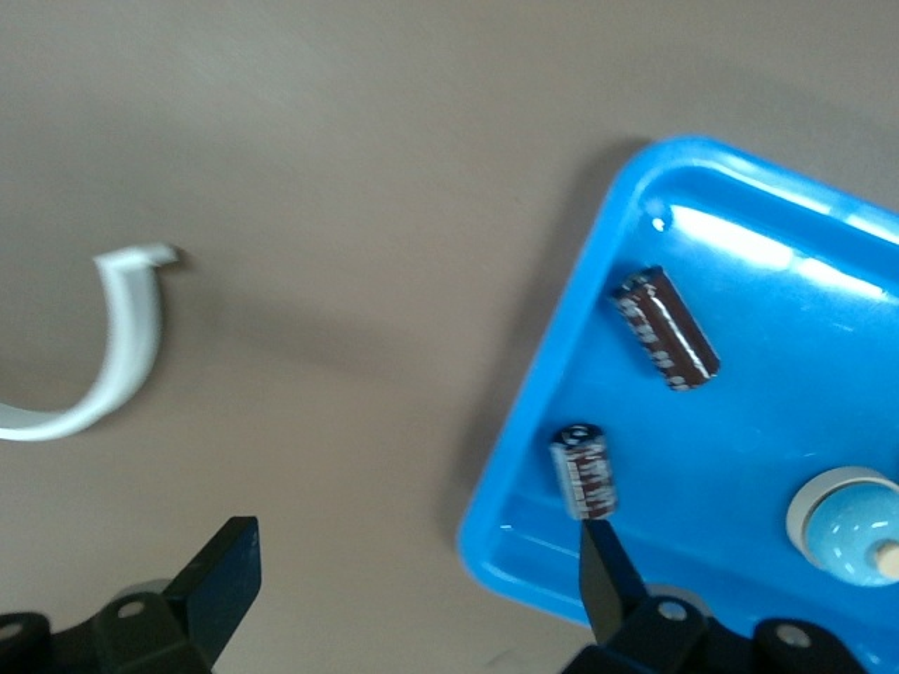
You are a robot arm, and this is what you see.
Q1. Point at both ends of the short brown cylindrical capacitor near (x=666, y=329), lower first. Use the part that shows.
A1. (x=701, y=384) and (x=631, y=275)

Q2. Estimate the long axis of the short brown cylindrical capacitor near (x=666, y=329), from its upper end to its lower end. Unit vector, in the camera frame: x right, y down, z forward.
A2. x=0.58, y=0.80, z=0.15

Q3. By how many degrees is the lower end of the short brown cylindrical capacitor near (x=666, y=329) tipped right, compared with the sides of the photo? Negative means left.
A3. 33

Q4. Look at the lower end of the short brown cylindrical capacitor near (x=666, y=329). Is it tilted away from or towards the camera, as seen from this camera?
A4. Away.

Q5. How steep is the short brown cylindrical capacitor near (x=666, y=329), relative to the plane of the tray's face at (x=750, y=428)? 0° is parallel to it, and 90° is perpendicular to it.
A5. 2 deg.

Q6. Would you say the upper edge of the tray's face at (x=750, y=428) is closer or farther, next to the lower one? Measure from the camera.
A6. Closer.

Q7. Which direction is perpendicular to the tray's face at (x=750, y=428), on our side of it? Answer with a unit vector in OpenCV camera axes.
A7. x=-0.05, y=0.26, z=-0.96

